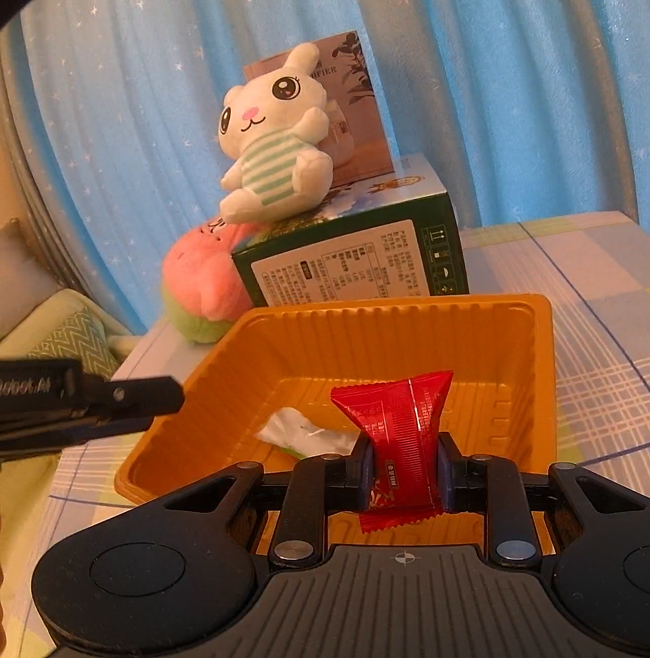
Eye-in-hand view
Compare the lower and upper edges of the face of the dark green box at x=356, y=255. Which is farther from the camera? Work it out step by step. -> Normal (right, down, forward): (-0.15, 0.52, -0.84)
Result: the lower edge
